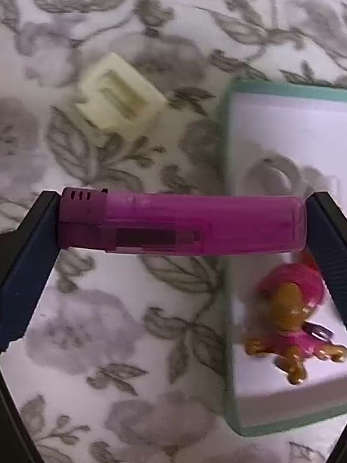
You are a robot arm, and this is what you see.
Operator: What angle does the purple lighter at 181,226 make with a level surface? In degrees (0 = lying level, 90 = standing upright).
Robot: 7°
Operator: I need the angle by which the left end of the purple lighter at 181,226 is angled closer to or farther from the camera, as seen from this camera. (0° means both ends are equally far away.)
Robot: 4° closer to the camera
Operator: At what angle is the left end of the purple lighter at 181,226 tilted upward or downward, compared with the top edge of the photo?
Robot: 2° upward
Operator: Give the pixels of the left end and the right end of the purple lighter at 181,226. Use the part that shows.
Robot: 58,217 and 305,226
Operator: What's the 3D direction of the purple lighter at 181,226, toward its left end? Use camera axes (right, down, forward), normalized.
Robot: x=-1.00, y=-0.04, z=-0.04
